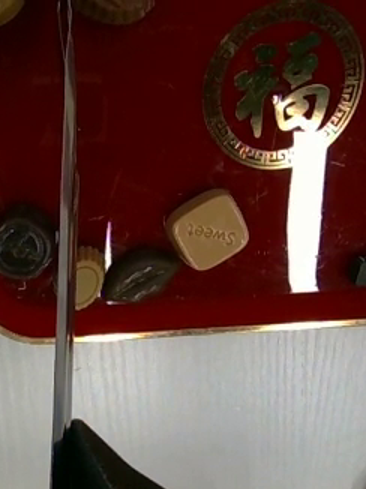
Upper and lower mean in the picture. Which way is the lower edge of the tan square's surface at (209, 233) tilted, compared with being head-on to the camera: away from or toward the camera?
away
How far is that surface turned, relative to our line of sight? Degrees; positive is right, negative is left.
13
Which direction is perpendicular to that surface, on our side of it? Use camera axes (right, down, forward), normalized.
x=0.18, y=0.21, z=-0.96
